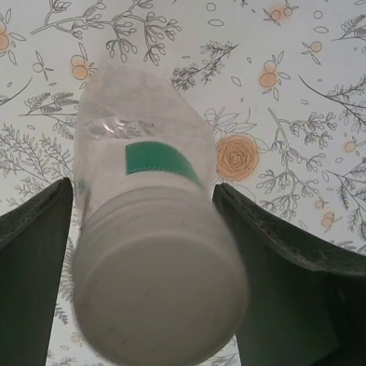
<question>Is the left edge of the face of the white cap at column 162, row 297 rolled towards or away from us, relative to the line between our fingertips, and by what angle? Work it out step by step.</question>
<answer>Normal (right, down, forward): [0.21, 0.26, -0.94]
Line between the fingertips: [1.00, 0.00, 0.10]
Result: 7° towards.</answer>
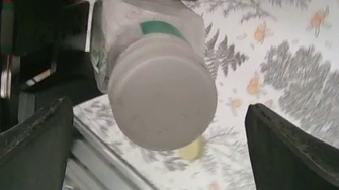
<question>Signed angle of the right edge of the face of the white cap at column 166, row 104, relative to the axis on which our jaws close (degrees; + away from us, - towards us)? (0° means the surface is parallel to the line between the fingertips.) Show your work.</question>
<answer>Normal (right, down, forward): [0.02, 0.30, -0.95]
Line between the fingertips: [1.00, 0.00, 0.01]
Result: 0</answer>
